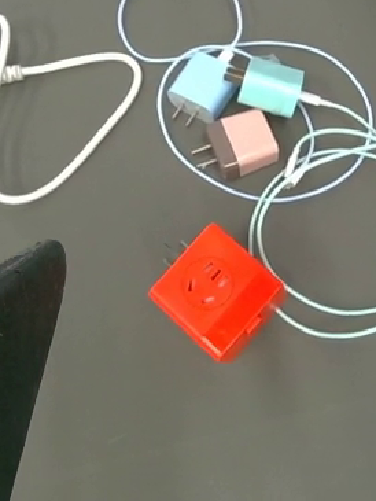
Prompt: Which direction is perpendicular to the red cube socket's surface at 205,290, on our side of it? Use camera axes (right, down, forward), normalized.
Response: [-0.24, -0.25, -0.94]

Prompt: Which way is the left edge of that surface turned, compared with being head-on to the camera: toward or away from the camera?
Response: away from the camera

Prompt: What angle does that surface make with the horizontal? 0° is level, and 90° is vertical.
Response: 5°

